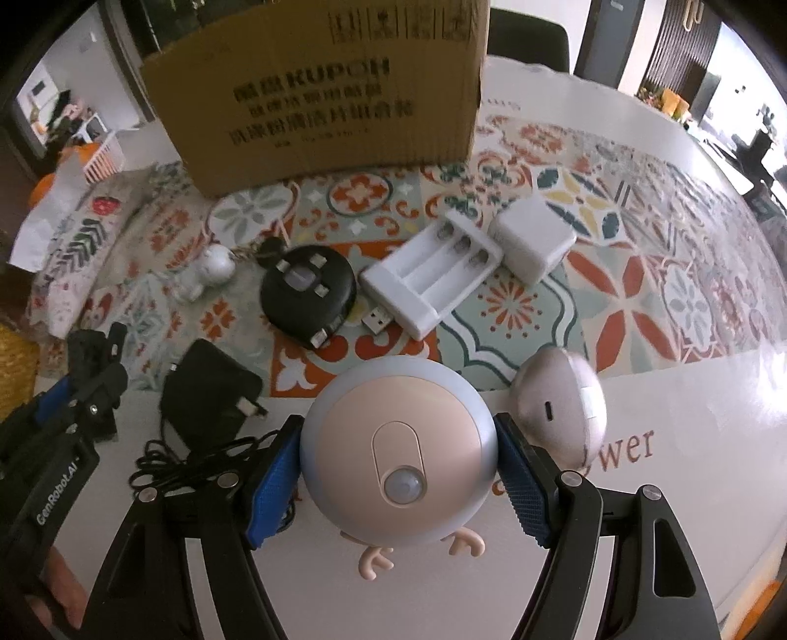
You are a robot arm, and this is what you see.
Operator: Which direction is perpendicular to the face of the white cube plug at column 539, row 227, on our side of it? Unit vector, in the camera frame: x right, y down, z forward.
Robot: (-0.07, -0.39, -0.92)
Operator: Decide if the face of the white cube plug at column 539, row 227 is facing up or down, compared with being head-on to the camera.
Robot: up
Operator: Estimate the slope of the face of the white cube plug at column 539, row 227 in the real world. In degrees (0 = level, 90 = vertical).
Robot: 3°
